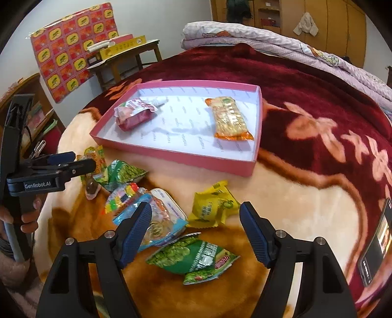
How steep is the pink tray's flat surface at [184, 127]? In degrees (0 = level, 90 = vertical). 1°
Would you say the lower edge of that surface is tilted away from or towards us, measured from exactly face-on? Towards
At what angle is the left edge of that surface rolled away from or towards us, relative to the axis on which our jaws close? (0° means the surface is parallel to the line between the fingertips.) Away by 8°
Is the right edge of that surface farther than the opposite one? No
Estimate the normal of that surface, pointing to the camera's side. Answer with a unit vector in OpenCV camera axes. [-0.14, -0.57, -0.81]
